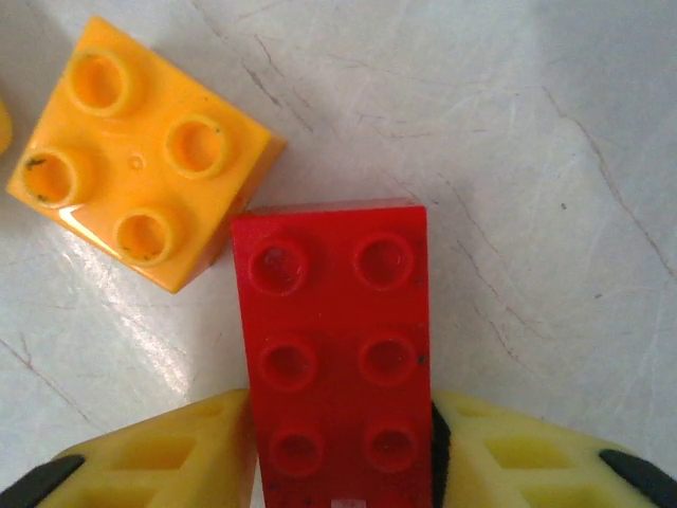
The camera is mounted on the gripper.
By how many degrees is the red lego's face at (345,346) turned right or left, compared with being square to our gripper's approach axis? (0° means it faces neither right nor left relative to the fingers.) 1° right.
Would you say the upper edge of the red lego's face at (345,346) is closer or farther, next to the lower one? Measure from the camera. Closer.
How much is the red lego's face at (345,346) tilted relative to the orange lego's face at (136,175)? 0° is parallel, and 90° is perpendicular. 2°.
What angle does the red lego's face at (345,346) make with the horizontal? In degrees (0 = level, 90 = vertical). 0°.
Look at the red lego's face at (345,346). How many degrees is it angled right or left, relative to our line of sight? 2° right.
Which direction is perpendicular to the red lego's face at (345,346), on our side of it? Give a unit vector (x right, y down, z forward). [0.01, 0.20, -0.98]
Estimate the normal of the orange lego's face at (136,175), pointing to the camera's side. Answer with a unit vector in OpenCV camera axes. [-0.01, 0.18, -0.98]
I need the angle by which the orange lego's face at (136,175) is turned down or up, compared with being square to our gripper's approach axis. 16° up.
